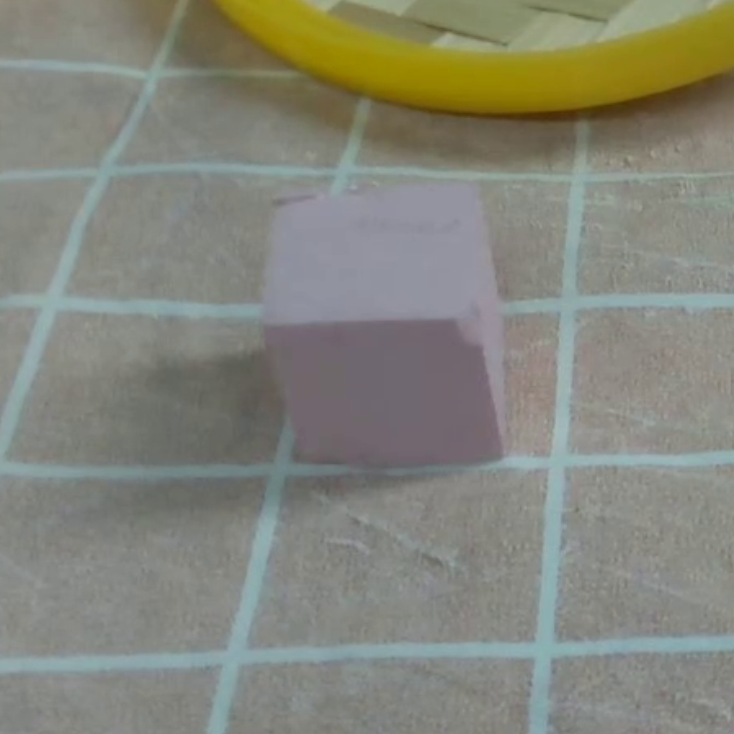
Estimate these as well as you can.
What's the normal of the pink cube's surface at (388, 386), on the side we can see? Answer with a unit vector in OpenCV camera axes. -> [-0.10, 0.69, -0.72]
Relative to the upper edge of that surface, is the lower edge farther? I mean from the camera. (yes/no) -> Yes
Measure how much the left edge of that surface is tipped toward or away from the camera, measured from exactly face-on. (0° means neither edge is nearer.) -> 7° away
